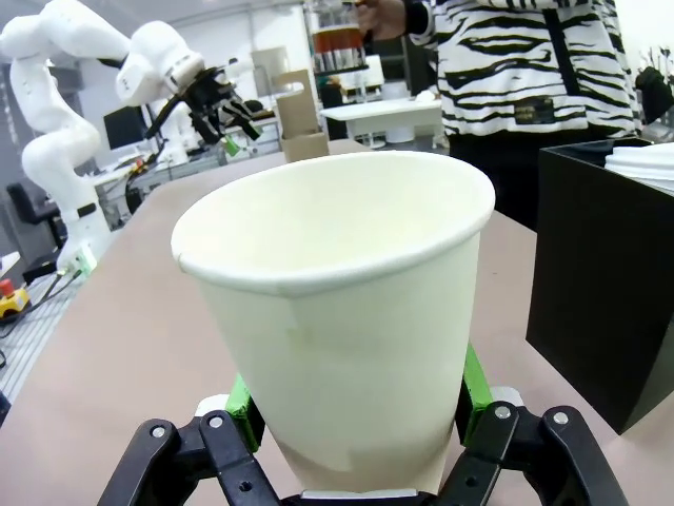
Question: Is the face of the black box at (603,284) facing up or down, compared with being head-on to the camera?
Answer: down

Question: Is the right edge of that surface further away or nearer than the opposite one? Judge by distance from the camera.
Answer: nearer

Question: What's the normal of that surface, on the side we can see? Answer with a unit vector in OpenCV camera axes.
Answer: x=-0.96, y=0.25, z=-0.15

